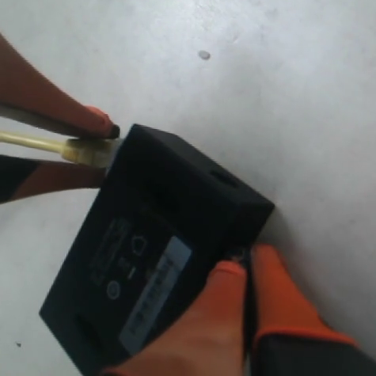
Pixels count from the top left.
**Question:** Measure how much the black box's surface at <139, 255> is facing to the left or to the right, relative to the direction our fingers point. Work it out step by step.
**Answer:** Normal (right, down, forward): [-0.60, -0.07, -0.80]
Fingers: [0.14, -0.40, 0.91]
Result: 32 deg left

